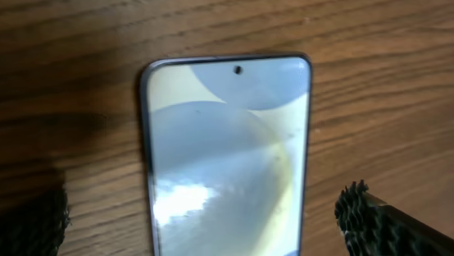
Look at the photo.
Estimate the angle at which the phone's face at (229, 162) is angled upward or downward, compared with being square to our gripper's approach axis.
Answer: 13 deg up
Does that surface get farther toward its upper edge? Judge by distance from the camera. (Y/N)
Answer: N
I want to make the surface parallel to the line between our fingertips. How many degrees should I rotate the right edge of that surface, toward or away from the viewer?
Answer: Turn it 19 deg toward the viewer
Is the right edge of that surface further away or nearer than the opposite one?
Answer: Further away
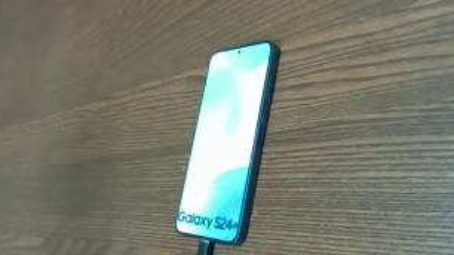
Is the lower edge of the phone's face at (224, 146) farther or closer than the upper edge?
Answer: Closer
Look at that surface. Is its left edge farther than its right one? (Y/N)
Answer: Y
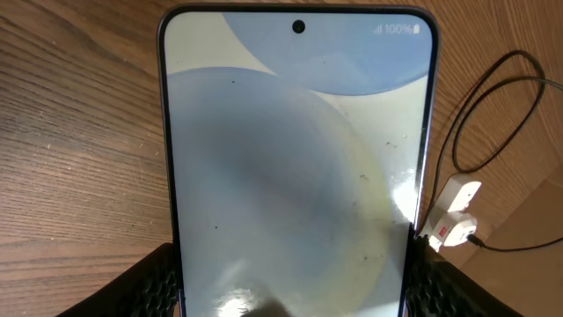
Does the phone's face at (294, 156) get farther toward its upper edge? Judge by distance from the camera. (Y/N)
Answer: N
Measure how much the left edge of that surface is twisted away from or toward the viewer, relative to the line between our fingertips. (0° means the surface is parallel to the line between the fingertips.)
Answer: 0 deg
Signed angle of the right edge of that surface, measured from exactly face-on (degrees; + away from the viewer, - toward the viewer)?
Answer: 2
